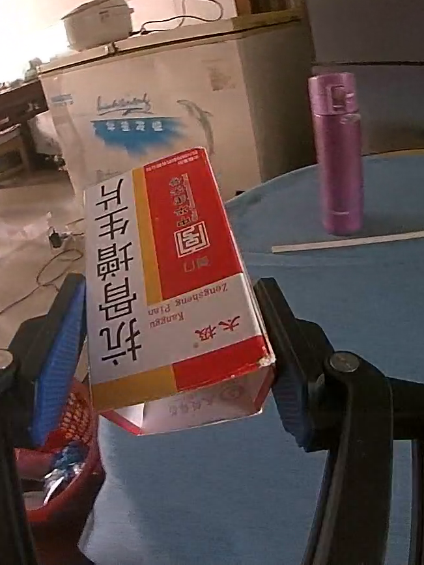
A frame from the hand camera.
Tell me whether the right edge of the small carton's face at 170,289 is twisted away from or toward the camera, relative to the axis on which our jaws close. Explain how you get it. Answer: Normal (right, down, forward): [-0.27, -0.47, -0.84]
Line between the fingertips: [0.99, -0.01, 0.12]
Result: toward
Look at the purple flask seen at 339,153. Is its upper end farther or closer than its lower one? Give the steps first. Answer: Ends: upper 331,73; lower 343,234
Axis, lower to upper (right, down, forward): [-0.17, -0.77, -0.61]
Result: closer
